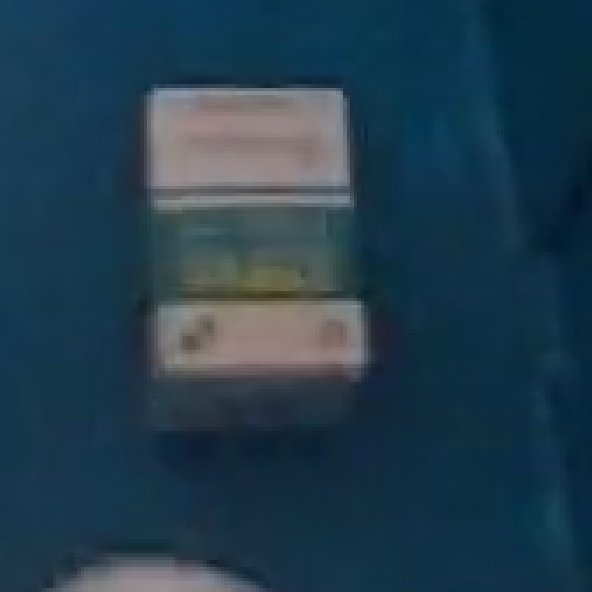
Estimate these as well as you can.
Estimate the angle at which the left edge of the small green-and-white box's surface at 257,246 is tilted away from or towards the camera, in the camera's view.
4 degrees towards

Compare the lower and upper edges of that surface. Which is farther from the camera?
upper

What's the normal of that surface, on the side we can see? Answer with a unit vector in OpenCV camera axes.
[0.09, -0.33, -0.94]

